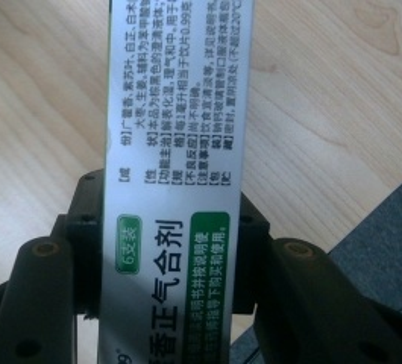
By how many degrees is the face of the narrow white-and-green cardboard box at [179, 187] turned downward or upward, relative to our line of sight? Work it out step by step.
Normal (right, down, forward): x=0.20, y=0.09, z=-0.98
Result: 6° down
